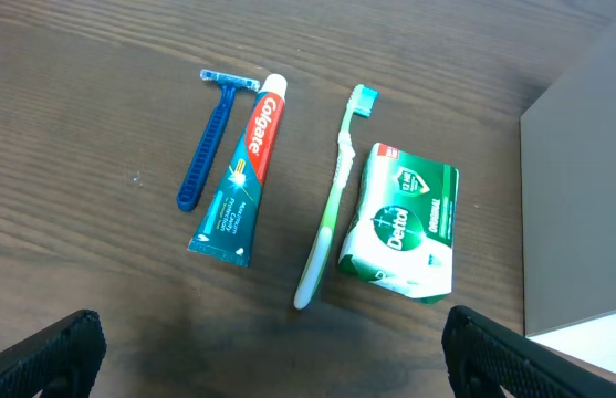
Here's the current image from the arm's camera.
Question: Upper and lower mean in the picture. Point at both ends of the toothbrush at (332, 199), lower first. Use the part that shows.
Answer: (307, 311) and (358, 84)

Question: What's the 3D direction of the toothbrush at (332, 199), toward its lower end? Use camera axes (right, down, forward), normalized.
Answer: x=-0.22, y=0.80, z=-0.56

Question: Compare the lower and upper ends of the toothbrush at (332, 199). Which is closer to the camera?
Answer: Lower

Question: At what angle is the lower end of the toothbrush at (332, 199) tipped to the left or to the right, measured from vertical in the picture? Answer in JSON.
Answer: {"direction": "left", "degrees": 13}

